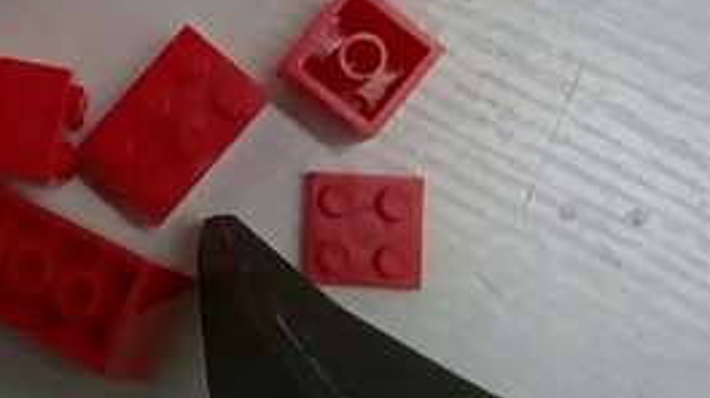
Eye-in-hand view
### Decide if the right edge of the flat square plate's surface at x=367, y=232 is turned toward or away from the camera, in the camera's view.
Away.

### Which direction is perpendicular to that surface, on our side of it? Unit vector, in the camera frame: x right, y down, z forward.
(0.15, -0.01, -0.99)

